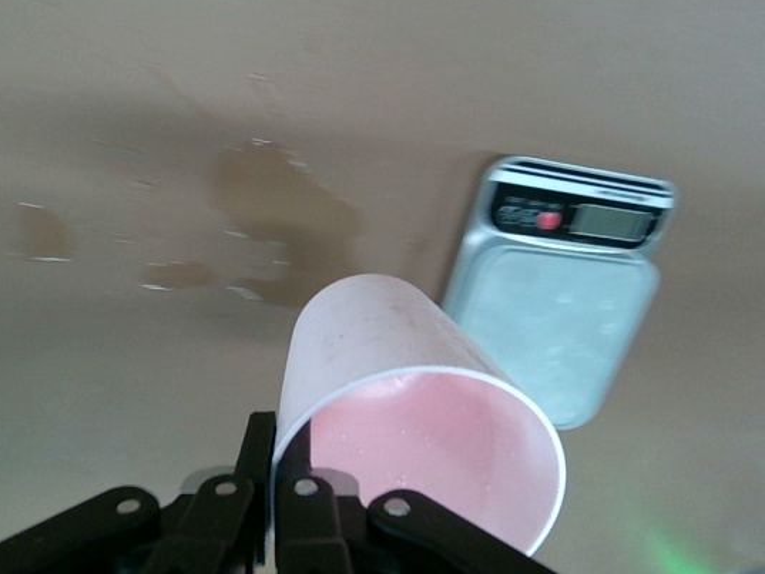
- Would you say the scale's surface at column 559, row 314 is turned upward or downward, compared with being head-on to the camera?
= Down.
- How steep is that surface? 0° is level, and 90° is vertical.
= 2°.
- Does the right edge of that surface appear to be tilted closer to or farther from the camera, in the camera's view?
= Farther.
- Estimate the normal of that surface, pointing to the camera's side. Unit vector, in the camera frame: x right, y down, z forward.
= (0.29, 0.48, -0.83)
